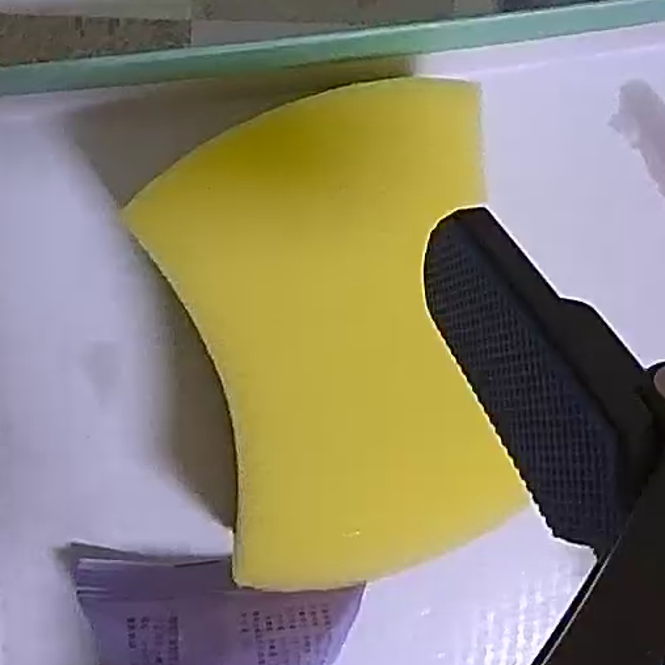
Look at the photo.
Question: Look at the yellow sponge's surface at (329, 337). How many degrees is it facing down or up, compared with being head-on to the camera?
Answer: 3° down

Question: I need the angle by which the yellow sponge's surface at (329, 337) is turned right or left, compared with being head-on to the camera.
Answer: 9° right

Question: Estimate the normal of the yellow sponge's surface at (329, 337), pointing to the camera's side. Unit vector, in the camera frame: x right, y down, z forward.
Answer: [0.15, 0.05, -0.99]

